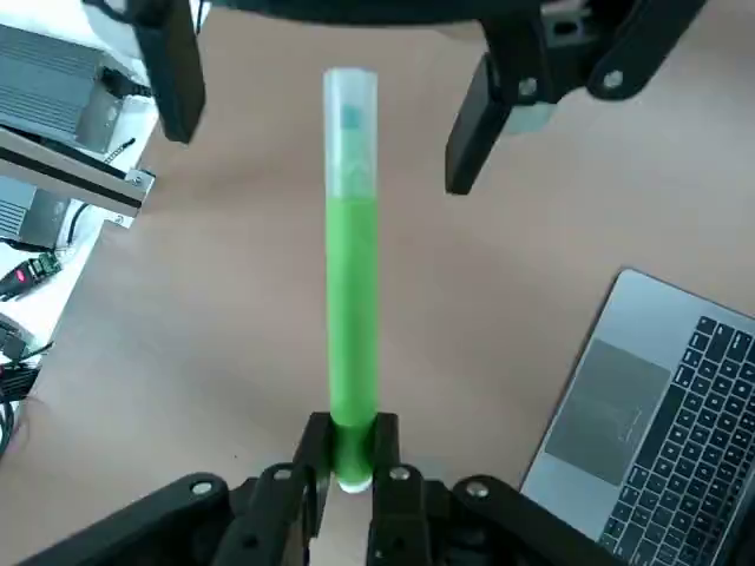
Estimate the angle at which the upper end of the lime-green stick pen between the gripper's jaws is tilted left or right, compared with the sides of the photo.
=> left by 1 degree
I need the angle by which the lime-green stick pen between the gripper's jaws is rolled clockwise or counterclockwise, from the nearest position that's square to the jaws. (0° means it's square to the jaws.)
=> 0 degrees
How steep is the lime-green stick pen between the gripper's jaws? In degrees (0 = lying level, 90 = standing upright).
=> 16 degrees
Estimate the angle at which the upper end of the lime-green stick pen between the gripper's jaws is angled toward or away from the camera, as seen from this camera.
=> toward by 14 degrees
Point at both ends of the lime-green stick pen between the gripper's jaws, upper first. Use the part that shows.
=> (349, 68) and (354, 492)
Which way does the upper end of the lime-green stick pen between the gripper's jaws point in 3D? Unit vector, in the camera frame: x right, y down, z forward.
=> (0.00, -0.98, -0.21)
